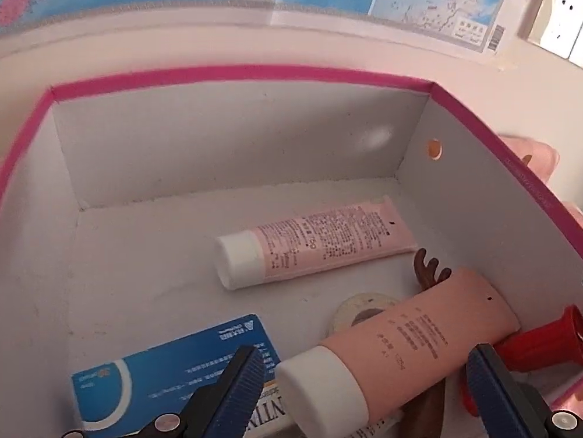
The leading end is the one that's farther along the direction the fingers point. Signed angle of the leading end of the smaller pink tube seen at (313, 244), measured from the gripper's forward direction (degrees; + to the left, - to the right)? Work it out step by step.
Ends: right (411, 220); left (216, 270)
Axis, left to right (right, down, forward): [0.86, -0.17, 0.48]
Fingers: [0.19, -0.16, 0.97]
Result: -49

